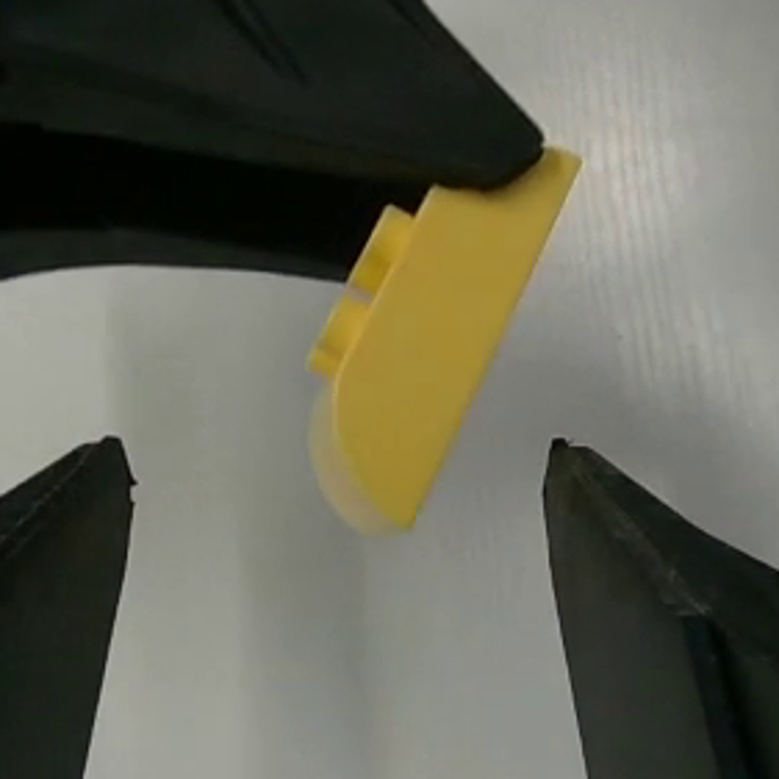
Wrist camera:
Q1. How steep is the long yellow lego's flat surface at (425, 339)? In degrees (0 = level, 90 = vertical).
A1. 29°

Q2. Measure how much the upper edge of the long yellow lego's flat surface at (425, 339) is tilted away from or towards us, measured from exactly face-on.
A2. 13° away from us

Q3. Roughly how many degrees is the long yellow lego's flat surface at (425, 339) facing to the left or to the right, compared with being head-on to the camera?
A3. 8° to the right

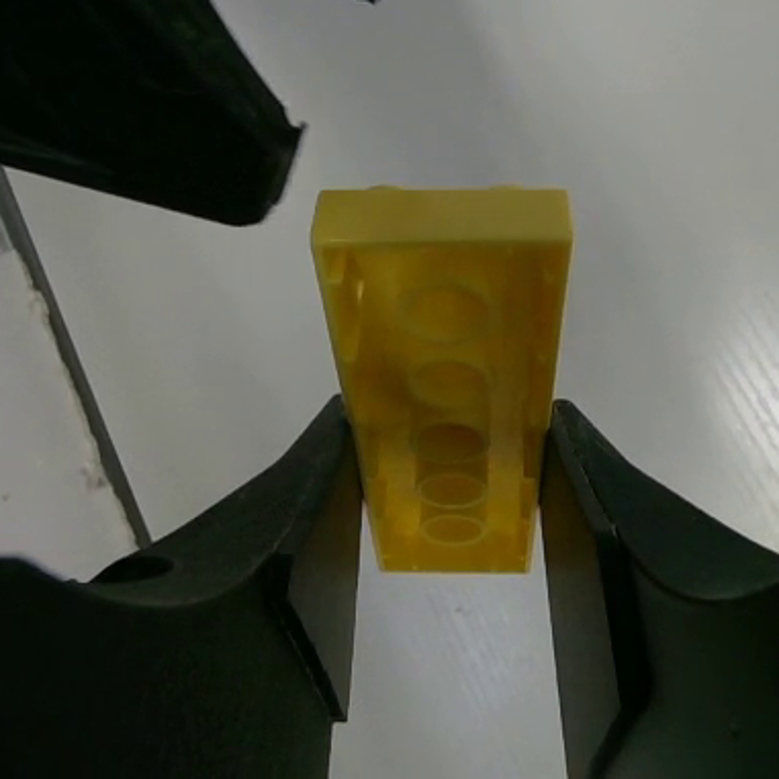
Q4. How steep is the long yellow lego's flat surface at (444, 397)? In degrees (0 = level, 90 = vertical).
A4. 50°

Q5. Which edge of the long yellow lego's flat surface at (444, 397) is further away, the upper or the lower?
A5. the lower edge

